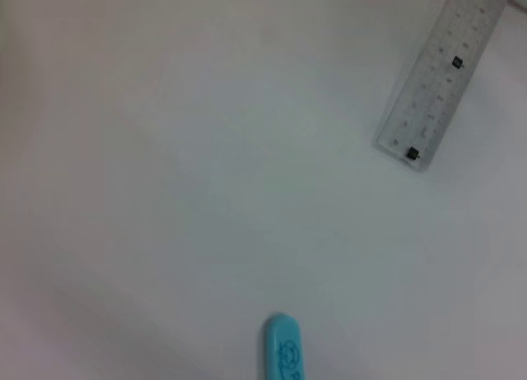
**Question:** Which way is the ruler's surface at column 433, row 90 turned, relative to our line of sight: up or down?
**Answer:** Up

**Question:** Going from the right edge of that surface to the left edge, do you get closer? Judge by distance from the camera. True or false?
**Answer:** True

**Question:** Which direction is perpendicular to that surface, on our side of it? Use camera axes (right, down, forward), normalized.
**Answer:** x=0.31, y=-0.08, z=-0.95

